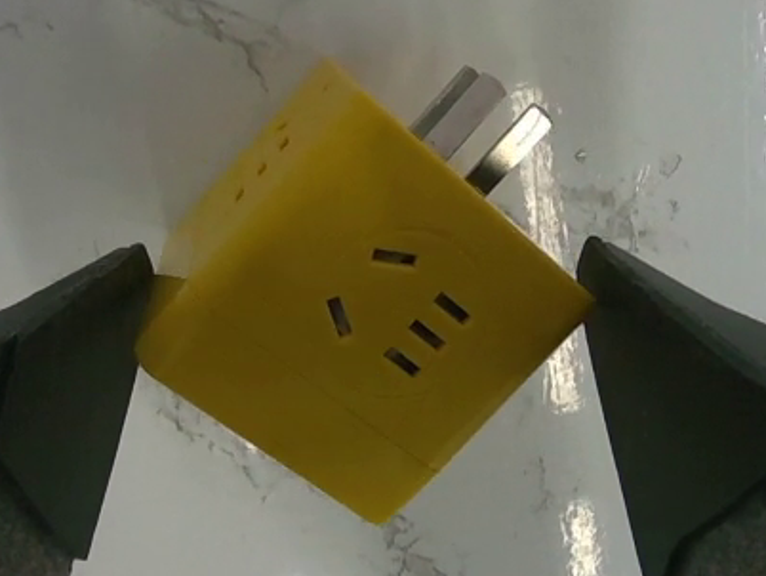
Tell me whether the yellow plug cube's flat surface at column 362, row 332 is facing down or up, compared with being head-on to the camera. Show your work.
Normal (right, down, forward): (0.15, 0.40, -0.90)
Result: Down

